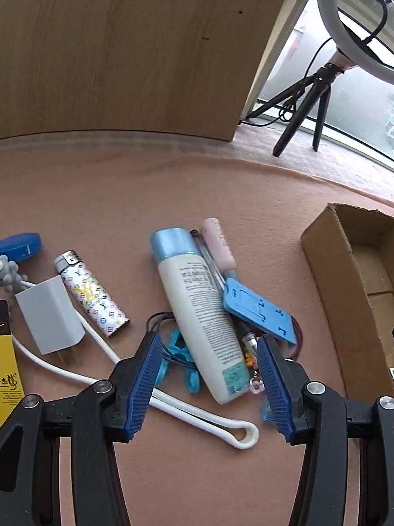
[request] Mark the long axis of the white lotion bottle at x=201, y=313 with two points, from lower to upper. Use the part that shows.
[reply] x=236, y=398 and x=167, y=227
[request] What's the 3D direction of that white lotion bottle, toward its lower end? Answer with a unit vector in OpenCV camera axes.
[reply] (0.36, 0.85, -0.40)
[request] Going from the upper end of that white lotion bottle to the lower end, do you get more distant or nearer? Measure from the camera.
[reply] nearer
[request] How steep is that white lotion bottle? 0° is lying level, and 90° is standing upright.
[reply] 0 deg
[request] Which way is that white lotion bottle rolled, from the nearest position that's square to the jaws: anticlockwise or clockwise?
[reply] anticlockwise
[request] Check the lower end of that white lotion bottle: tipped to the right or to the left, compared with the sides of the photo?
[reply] right
